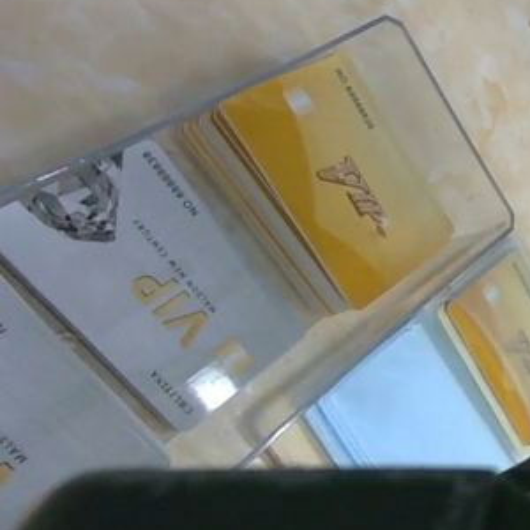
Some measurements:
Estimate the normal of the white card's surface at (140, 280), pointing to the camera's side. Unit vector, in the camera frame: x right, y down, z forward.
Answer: [0.48, -0.12, -0.87]
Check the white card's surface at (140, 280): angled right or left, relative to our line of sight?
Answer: Right
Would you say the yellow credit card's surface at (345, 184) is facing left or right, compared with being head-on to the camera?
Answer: Right
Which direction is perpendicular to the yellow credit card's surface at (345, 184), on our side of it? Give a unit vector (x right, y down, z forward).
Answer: [0.47, -0.11, -0.87]
